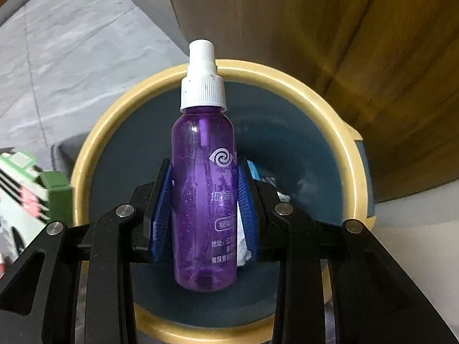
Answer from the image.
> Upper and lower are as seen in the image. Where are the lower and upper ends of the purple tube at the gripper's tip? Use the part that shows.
204,291 and 203,105
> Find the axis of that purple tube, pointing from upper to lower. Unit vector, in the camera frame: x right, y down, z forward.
(0.02, 1.00, 0.04)
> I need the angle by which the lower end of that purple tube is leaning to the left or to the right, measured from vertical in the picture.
To the right by 1 degree
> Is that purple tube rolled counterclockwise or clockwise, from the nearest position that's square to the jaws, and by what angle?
Counterclockwise by 1 degree
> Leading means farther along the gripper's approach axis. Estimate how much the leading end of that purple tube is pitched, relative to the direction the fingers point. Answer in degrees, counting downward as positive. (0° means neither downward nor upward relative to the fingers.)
-62
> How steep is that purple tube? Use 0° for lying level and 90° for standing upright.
14 degrees
